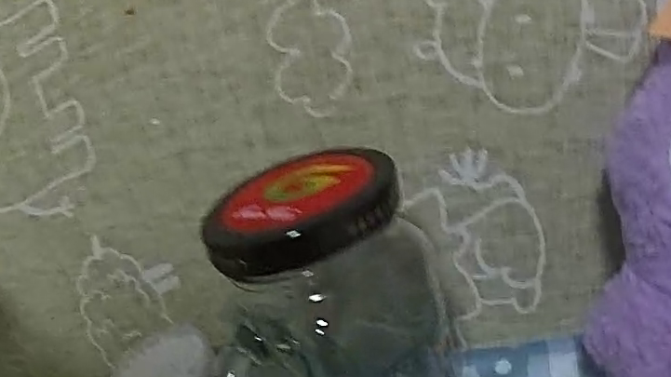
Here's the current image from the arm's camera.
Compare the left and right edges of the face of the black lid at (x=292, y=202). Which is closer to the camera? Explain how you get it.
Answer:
Normal (right, down, forward): x=-0.26, y=-0.88, z=-0.41
Result: Right.
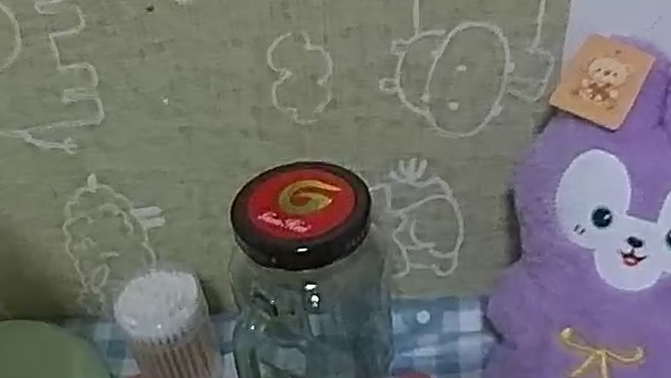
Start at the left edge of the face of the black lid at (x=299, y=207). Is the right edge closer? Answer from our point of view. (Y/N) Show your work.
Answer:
Normal (right, down, forward): x=-0.08, y=-0.77, z=-0.63
Result: Y
